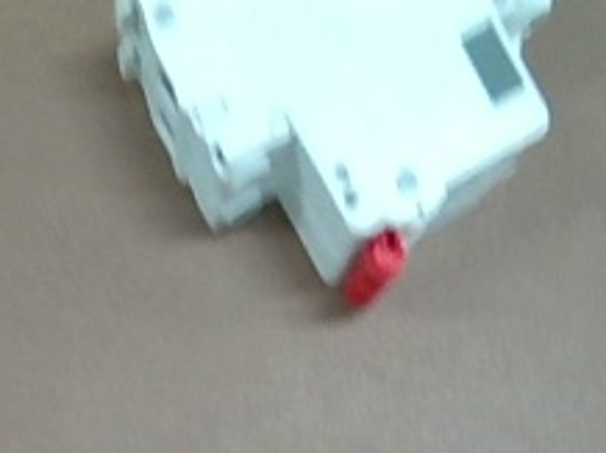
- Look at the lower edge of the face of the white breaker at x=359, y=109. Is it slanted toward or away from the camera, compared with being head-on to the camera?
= Toward
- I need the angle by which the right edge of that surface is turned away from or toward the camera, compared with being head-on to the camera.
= Away by 12 deg
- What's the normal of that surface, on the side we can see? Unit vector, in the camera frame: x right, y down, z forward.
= [0.14, -0.33, -0.93]
